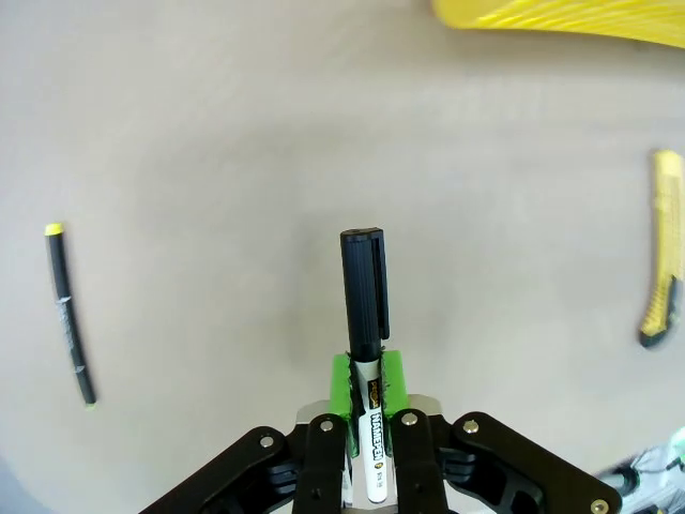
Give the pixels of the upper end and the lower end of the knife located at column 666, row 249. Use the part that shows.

column 662, row 150 and column 656, row 349

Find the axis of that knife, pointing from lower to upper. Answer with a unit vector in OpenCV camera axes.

x=-0.21, y=-0.95, z=-0.24

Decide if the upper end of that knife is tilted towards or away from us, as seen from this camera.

Towards.

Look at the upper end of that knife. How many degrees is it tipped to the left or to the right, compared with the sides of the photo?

Right by 2 degrees.

